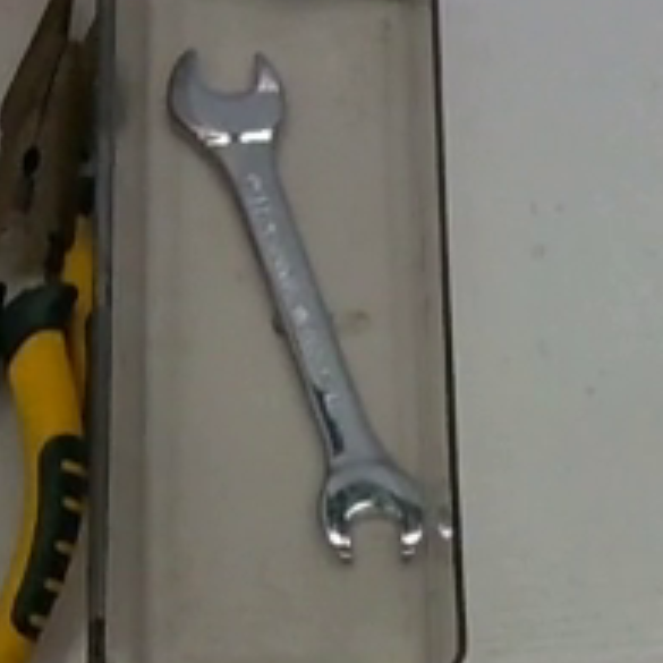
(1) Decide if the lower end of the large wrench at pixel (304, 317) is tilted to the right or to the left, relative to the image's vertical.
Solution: To the right
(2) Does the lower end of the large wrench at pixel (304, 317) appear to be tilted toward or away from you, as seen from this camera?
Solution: Toward me
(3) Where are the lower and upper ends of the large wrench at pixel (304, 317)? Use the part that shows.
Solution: (390, 562) and (210, 45)
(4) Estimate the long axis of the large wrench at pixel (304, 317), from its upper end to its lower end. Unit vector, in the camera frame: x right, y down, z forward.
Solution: x=0.28, y=0.87, z=-0.40
